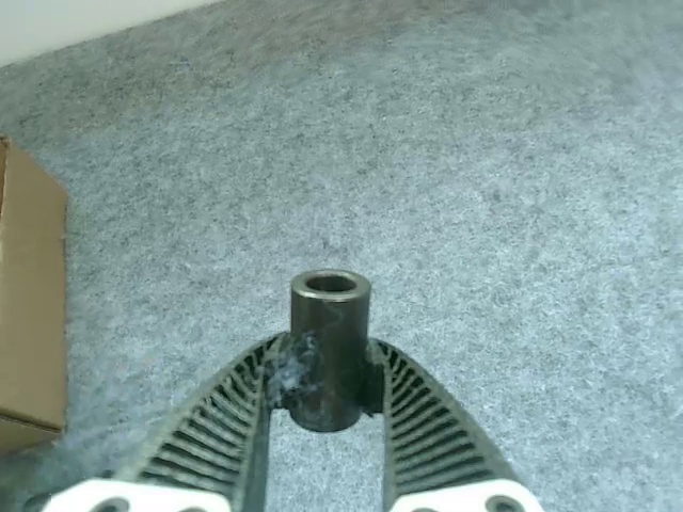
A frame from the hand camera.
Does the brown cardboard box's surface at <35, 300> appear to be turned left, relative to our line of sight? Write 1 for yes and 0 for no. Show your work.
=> Normal (right, down, forward): [0.95, -0.30, 0.07]
Result: 0
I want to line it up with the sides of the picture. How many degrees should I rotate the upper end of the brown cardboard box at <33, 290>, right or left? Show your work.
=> Ends: upper <31, 138>; lower <37, 446>
Result: turn it right by 1 degree
